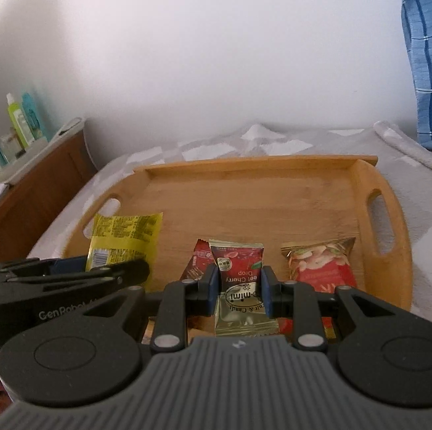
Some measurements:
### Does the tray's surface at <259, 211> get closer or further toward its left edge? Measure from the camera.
Further.

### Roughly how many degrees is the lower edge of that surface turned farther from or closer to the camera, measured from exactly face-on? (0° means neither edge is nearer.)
Closer by 49 degrees.

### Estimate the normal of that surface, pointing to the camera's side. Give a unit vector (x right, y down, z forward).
x=-0.25, y=-0.74, z=-0.63

